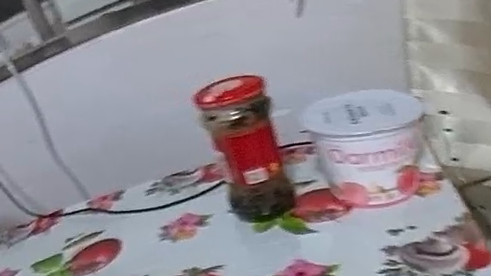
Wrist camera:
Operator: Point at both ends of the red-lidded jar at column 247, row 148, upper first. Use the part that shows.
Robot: column 225, row 78 and column 268, row 219
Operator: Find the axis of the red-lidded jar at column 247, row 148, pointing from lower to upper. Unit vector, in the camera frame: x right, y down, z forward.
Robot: (-0.26, -0.90, -0.36)
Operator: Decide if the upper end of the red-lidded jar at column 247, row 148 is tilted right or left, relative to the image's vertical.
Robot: left
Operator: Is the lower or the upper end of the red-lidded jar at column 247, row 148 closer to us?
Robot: upper
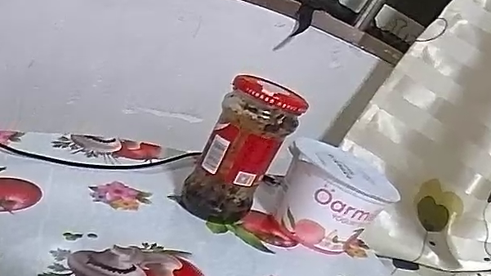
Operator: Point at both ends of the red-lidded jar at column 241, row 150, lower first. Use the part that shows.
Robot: column 208, row 221 and column 278, row 83
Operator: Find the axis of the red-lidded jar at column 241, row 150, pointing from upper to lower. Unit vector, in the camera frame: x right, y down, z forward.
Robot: (-0.39, 0.88, 0.27)
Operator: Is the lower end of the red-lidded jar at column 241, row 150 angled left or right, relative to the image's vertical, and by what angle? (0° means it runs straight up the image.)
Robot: 27° left
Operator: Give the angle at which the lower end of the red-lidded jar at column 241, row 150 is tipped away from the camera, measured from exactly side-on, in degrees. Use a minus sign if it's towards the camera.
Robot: 18
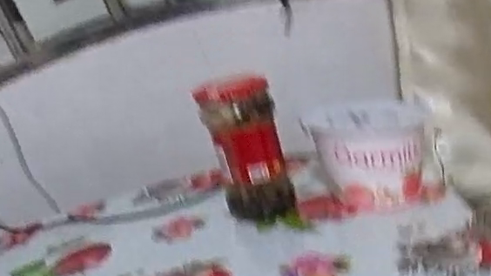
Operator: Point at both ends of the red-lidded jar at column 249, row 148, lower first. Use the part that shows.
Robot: column 268, row 221 and column 229, row 77
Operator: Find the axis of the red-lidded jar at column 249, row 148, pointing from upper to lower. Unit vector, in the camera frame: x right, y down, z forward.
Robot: (0.22, 0.93, 0.30)
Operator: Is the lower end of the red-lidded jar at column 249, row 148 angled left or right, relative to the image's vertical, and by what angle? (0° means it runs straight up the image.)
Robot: 15° right
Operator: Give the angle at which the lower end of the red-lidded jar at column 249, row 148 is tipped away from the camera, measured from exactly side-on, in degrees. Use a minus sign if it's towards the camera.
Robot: 19
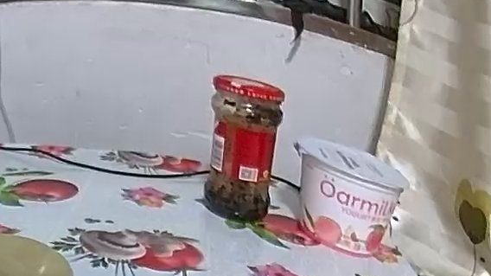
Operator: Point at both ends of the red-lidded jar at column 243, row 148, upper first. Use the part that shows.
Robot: column 246, row 77 and column 236, row 219
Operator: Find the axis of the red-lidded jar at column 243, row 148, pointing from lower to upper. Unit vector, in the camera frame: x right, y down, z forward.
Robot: (0.13, -0.96, -0.23)
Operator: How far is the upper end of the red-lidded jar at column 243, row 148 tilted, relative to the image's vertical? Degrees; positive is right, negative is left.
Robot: 4
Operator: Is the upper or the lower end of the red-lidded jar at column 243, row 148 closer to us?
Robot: upper
